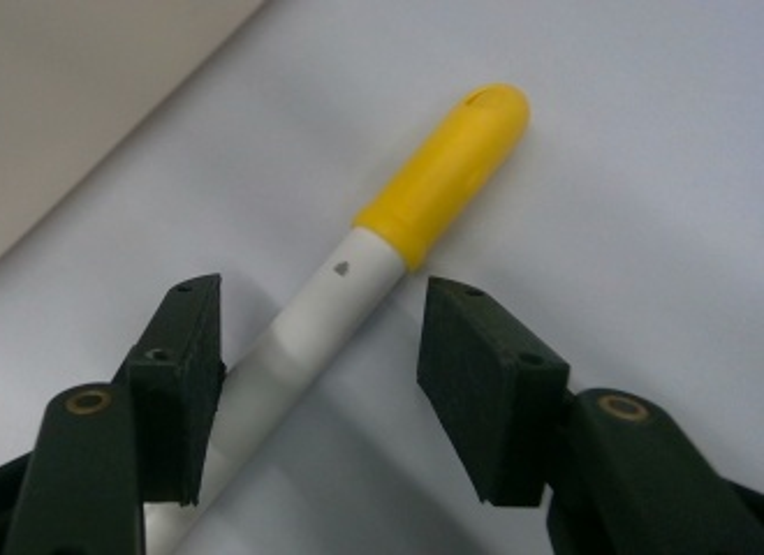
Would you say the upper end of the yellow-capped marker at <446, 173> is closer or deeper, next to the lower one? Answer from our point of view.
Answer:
deeper
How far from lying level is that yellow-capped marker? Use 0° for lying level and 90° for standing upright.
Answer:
1°
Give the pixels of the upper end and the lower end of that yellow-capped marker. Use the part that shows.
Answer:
<518, 89> and <384, 247>
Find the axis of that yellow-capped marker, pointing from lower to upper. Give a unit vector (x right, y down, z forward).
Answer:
(0.62, -0.75, 0.23)
